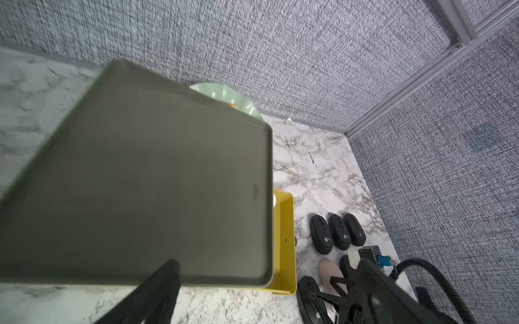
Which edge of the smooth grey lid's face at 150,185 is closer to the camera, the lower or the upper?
Lower

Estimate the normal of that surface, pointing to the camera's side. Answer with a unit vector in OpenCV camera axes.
(0.47, -0.38, -0.80)

